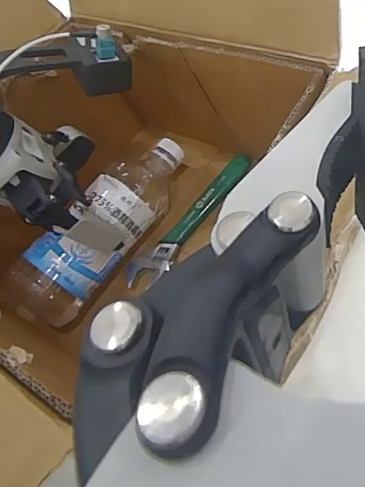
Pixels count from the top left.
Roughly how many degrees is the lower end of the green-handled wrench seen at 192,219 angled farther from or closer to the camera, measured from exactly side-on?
11° closer to the camera

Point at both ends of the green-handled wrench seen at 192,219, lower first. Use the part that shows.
132,289 and 247,156

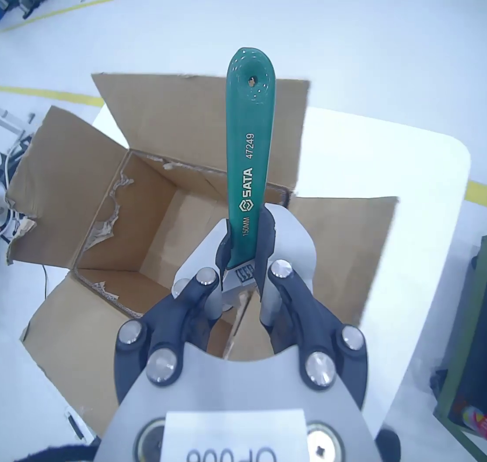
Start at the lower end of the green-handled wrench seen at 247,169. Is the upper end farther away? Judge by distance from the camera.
No

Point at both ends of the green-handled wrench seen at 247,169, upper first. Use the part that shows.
253,48 and 241,269

